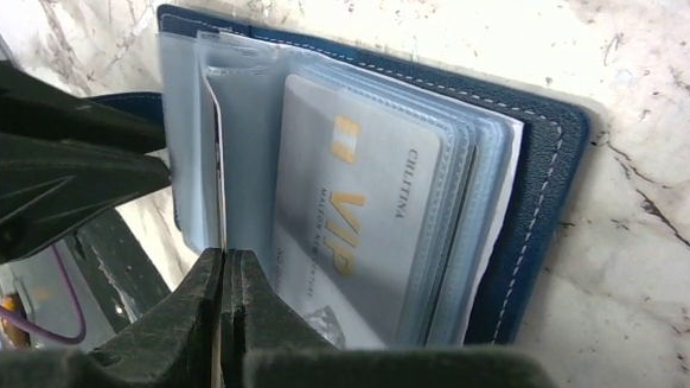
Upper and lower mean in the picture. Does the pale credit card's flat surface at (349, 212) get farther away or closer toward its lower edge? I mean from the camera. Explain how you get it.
Normal (right, down, forward): x=-0.74, y=0.20, z=-0.65
Result: Farther away.

